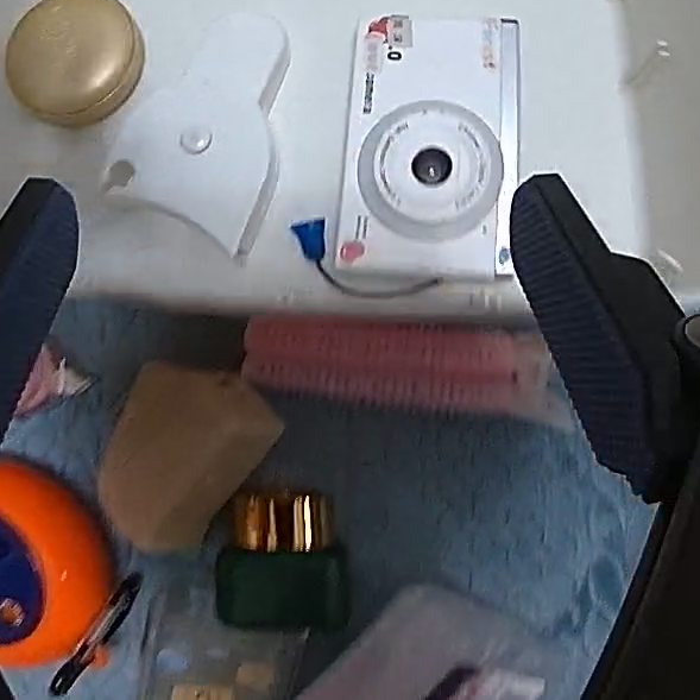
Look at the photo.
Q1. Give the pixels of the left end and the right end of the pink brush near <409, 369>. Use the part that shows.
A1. <242, 344> and <578, 381>

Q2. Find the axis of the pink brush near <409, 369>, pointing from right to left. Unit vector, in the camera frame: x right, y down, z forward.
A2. [-0.99, -0.15, 0.04]

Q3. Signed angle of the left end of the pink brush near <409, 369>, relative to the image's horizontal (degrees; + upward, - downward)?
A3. 6

